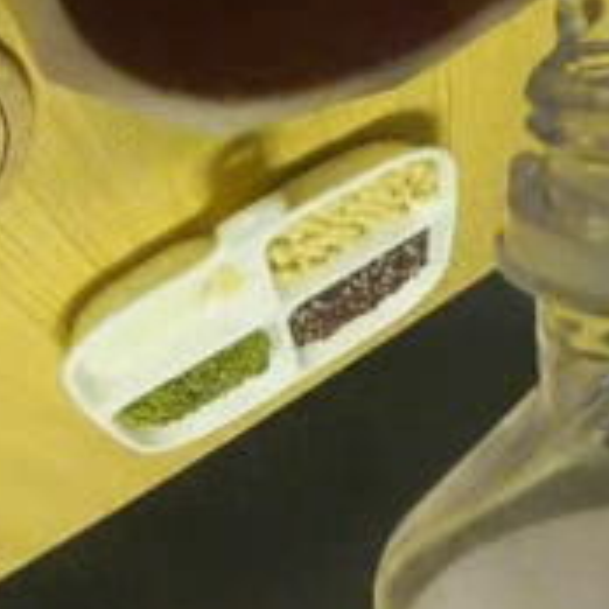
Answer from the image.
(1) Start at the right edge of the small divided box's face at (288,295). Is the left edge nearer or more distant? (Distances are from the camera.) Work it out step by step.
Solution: Normal (right, down, forward): x=0.59, y=0.68, z=-0.43
Result: nearer
